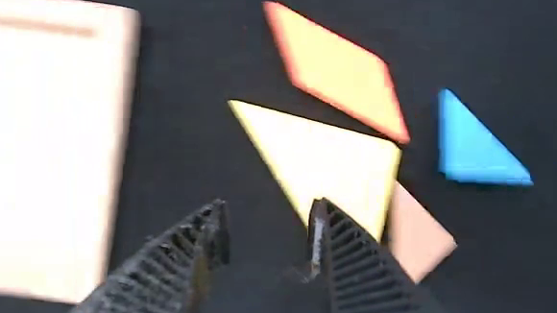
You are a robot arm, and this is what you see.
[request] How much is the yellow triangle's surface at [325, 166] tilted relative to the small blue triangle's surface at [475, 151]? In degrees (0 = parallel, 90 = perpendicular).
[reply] 2 degrees
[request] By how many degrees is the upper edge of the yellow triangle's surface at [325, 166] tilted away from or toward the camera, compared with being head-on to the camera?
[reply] Away from the camera by 2 degrees
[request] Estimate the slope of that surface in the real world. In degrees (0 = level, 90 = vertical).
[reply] 2 degrees
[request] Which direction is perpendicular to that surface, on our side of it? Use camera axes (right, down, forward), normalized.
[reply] x=0.07, y=-0.06, z=-1.00
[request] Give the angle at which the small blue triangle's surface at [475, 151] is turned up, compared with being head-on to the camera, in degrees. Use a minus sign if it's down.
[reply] 6
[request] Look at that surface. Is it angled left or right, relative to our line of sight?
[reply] Right
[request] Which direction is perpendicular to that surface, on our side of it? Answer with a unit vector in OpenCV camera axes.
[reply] x=0.09, y=-0.09, z=-0.99
